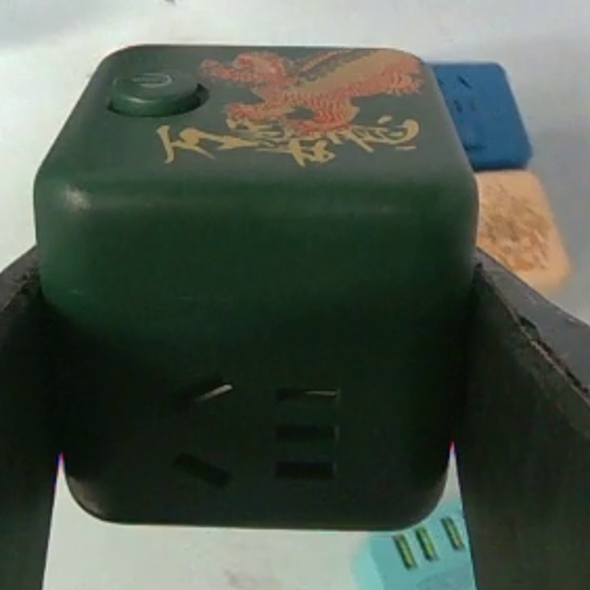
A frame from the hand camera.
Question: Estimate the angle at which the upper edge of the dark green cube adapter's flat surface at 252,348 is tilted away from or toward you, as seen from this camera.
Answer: toward by 36°

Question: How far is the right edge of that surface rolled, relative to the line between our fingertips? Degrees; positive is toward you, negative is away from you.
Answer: 2

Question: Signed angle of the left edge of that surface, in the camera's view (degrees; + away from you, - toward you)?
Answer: 4

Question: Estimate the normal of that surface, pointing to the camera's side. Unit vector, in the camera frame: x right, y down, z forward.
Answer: [-0.01, 0.53, -0.84]

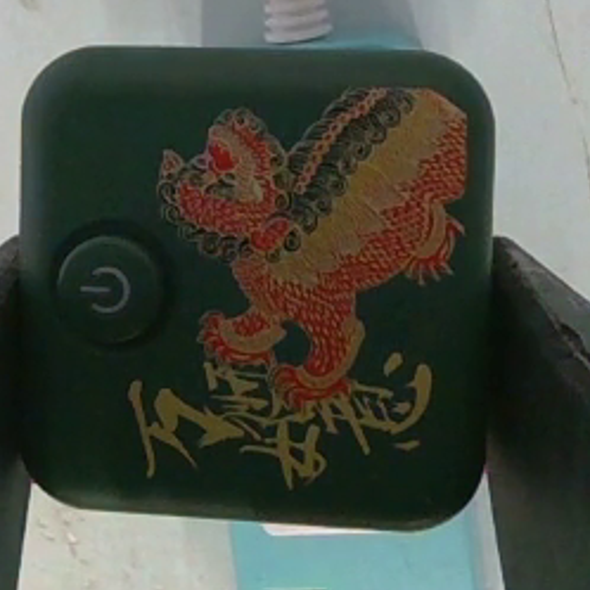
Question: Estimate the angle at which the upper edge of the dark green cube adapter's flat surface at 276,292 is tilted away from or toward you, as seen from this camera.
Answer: toward by 10°

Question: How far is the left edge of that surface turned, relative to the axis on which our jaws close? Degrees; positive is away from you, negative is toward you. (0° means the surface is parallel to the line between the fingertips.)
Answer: 6

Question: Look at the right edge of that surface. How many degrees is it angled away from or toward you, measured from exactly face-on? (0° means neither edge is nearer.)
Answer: toward by 6°

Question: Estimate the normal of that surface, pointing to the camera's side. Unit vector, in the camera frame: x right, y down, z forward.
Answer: [-0.09, 0.17, -0.98]

